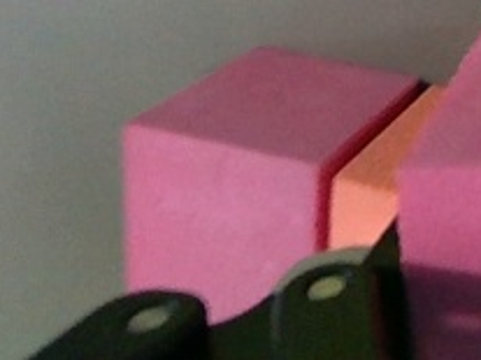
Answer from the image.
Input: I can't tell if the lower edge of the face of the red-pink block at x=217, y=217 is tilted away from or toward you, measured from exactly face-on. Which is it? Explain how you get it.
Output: Normal (right, down, forward): [-0.57, 0.46, -0.68]
Result: away
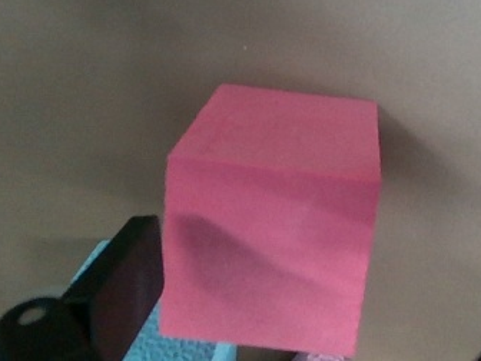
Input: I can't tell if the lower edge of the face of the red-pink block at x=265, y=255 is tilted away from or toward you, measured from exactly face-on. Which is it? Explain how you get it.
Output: Normal (right, down, forward): [-0.20, 0.44, -0.88]
Result: away
